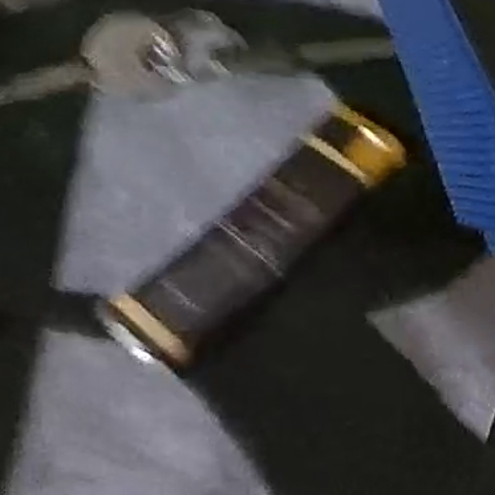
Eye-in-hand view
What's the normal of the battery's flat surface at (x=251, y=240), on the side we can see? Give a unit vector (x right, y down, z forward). (0.03, -0.33, -0.94)
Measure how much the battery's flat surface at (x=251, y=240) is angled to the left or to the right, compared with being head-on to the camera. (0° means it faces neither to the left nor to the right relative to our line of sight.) right by 2 deg
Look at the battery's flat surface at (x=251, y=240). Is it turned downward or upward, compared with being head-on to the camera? up
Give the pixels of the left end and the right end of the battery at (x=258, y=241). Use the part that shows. (x=133, y=354) and (x=376, y=119)
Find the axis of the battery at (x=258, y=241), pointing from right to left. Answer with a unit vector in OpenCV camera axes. (-0.67, 0.70, -0.27)
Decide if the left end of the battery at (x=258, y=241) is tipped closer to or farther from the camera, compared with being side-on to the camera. closer
